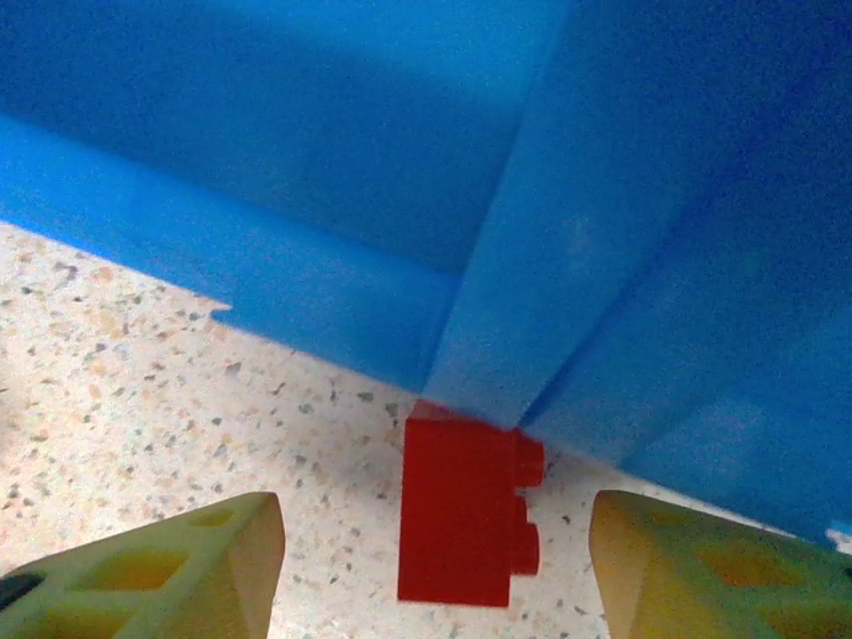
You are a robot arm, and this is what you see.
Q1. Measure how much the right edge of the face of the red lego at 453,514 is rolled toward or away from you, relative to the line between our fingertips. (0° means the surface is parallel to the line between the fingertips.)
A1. 2 degrees toward me

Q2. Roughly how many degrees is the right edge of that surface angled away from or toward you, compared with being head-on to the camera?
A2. 0 degrees

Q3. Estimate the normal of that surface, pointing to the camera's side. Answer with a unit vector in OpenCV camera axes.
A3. [-0.05, -0.06, -1.00]

